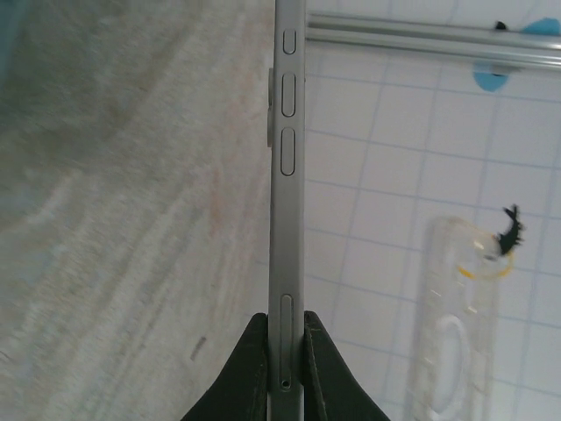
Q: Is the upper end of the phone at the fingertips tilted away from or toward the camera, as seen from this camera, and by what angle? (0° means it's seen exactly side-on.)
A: 8° away
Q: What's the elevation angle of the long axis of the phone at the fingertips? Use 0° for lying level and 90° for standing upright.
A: 12°
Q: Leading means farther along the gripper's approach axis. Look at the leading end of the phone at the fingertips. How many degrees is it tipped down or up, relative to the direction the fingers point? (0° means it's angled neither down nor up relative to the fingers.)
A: 57° up
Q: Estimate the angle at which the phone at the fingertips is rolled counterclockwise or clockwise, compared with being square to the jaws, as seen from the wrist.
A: 1° clockwise
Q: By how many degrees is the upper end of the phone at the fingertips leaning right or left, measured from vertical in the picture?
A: 1° right
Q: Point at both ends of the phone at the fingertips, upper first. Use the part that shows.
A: 289,0 and 285,420
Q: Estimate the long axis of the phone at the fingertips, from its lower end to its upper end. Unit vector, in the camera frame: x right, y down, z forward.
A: (0.01, -0.99, 0.10)
